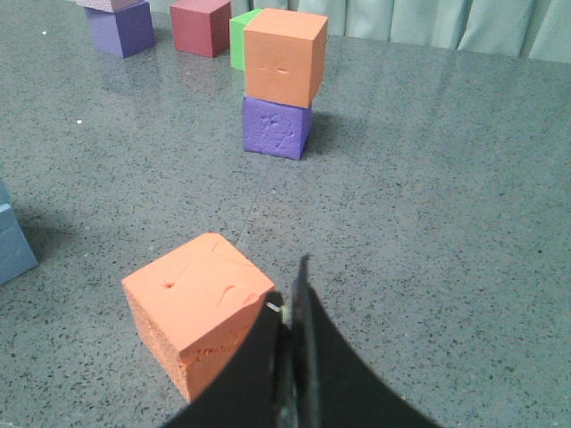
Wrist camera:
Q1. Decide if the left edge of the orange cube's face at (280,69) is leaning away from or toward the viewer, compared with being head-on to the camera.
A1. away

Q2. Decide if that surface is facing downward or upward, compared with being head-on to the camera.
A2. down

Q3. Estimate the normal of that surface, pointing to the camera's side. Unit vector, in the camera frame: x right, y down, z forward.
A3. x=-0.26, y=0.65, z=-0.71

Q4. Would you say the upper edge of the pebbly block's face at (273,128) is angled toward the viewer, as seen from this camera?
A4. yes

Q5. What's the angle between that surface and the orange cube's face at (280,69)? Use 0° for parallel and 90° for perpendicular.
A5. 1 deg

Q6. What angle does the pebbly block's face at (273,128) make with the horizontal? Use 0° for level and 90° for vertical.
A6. 90 deg

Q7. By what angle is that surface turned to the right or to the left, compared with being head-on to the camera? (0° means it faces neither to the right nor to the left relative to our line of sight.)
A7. 18 deg left

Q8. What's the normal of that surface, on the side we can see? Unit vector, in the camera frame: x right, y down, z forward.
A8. x=-0.25, y=0.65, z=-0.72

